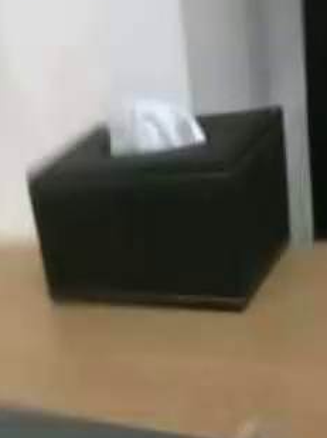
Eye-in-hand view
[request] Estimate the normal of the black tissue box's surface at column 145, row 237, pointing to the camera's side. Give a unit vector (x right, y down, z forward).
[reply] [-0.44, 0.33, -0.84]
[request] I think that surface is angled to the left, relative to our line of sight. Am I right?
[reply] Yes.
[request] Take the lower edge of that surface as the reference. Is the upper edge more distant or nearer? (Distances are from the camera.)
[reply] Nearer.
